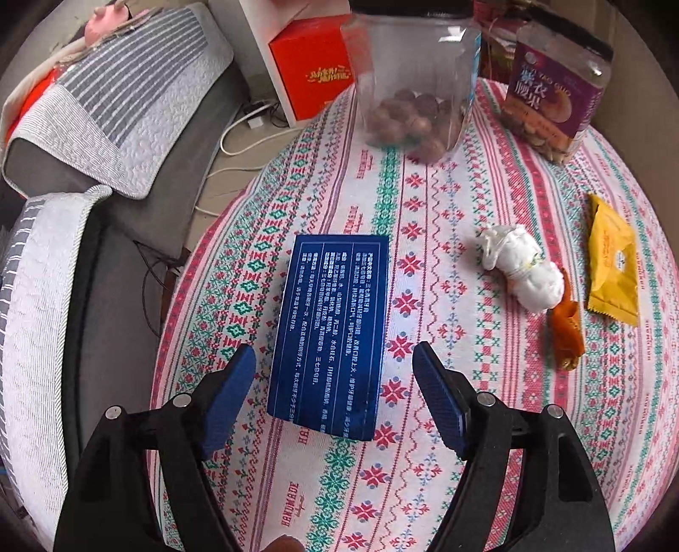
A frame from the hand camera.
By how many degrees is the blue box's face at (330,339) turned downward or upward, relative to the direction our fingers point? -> Upward by 39°.
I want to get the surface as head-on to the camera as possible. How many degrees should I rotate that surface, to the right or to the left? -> Turn it to the right by 13°.
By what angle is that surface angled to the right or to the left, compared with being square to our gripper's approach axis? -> To the left by 16°.
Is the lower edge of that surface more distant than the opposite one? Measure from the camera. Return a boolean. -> False
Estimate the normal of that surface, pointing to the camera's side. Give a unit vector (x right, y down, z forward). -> x=-0.19, y=-0.42, z=-0.89
